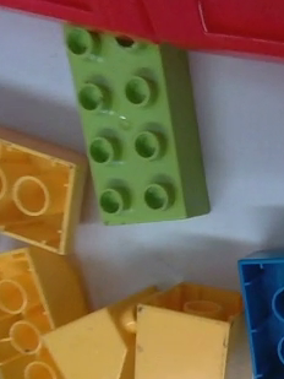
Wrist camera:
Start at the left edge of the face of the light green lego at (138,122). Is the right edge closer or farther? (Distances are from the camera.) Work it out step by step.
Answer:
Normal (right, down, forward): [-0.49, 0.04, -0.87]
Result: closer
